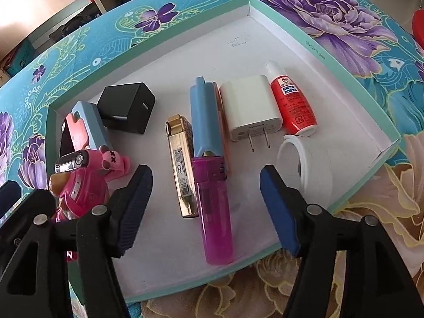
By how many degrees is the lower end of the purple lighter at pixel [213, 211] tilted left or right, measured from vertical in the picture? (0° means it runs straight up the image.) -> Right by 8°
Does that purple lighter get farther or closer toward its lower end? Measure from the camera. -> Farther
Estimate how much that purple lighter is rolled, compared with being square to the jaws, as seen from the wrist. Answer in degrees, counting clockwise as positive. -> -8
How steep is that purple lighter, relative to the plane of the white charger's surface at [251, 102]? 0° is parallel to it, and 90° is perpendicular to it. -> 28°
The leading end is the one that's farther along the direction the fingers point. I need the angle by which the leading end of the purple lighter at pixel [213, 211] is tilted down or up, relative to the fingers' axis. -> Up by 74°
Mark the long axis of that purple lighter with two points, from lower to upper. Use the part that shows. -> [221, 265] and [205, 156]
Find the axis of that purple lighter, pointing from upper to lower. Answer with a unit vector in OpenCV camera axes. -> (0.13, 0.97, 0.19)
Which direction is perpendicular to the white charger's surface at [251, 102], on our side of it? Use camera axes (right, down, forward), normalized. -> (-0.16, -0.27, -0.95)
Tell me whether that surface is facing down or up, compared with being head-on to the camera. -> Up
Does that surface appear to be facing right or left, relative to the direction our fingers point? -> Left
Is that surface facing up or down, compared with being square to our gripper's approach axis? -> Up
